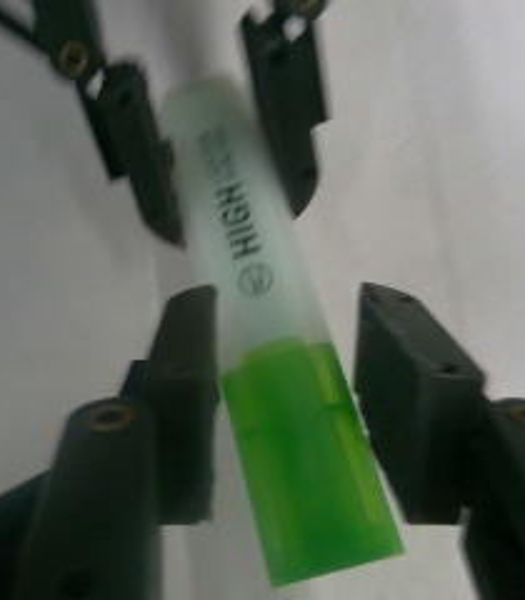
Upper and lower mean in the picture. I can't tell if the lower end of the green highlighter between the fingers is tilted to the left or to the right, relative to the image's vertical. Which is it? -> To the right
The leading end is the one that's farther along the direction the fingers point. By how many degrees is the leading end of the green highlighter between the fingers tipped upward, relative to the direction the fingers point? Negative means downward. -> 42
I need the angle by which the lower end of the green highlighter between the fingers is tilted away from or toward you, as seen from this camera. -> Toward me by 33°
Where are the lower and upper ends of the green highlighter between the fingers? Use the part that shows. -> x=339, y=569 and x=200, y=83
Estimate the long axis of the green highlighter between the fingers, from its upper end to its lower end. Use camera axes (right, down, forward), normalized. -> (0.24, 0.84, -0.48)
